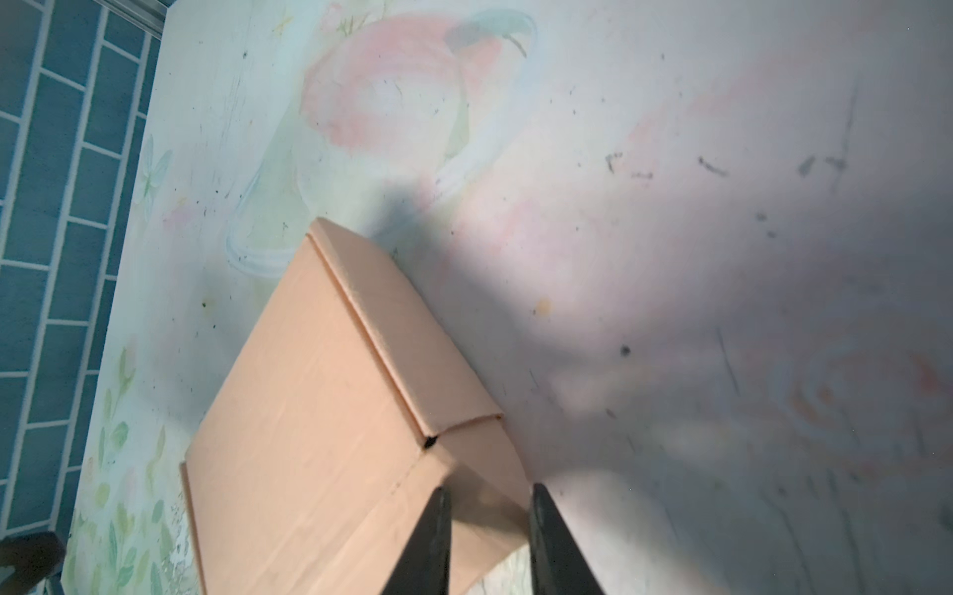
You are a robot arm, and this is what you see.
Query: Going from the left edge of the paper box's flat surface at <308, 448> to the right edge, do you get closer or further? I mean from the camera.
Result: closer
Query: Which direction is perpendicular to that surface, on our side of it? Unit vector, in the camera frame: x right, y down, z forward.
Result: [-0.56, -0.15, -0.82]
